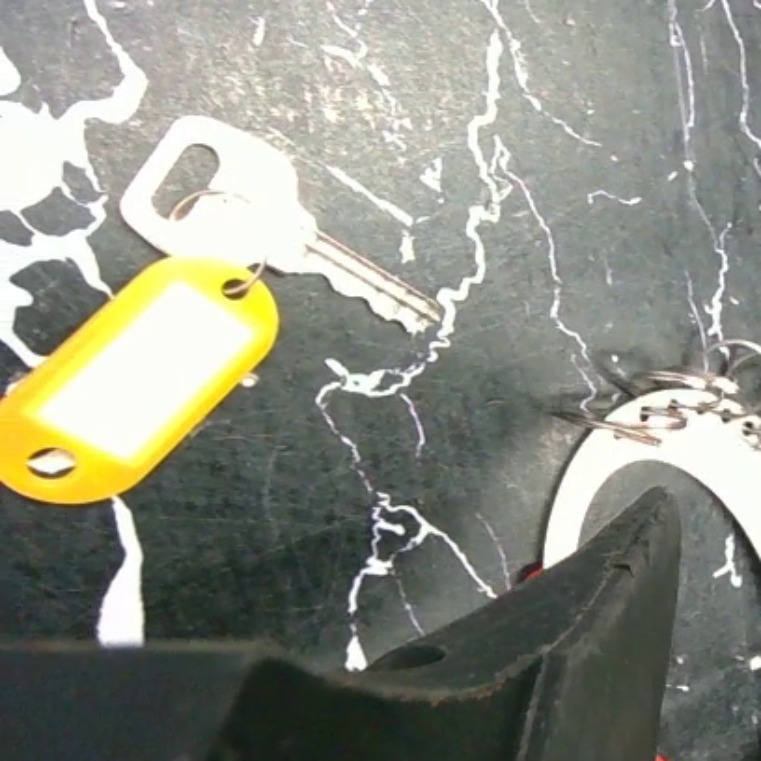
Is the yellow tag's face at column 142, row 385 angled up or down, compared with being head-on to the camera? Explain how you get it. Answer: Normal (right, down, forward): (0.18, 0.26, -0.95)
Result: down
